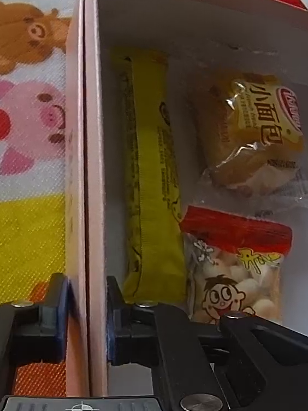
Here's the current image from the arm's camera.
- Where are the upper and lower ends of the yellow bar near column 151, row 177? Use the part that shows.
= column 140, row 48 and column 156, row 306
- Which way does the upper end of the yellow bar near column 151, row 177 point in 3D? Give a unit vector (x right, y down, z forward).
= x=-0.05, y=-0.96, z=0.29
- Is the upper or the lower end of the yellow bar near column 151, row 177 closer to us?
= Lower.
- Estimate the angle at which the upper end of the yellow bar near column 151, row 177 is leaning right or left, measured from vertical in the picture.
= 4 degrees left.
